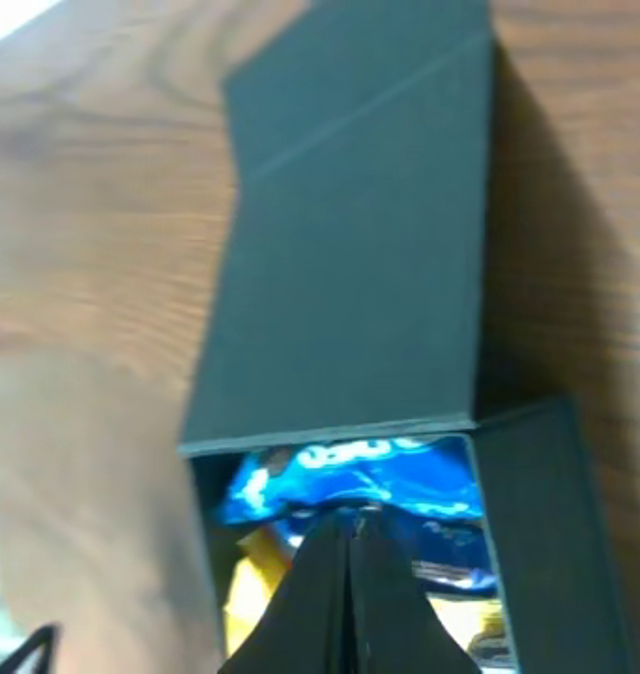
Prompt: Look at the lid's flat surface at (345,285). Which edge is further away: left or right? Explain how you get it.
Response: Normal (right, down, forward): x=-0.69, y=-0.40, z=-0.60
Result: left

